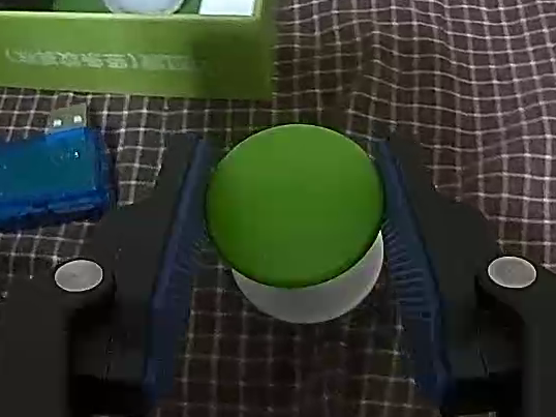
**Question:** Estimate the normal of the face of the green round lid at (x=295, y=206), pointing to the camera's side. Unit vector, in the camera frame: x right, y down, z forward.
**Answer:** (-0.11, -0.35, -0.93)

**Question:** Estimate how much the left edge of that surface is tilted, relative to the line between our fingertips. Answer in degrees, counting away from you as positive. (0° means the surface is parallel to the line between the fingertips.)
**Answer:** 6

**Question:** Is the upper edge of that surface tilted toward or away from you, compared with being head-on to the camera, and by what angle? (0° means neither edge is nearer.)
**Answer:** away by 21°

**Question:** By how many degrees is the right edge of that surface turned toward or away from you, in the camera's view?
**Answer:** toward by 6°

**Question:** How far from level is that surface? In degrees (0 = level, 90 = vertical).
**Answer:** 7°

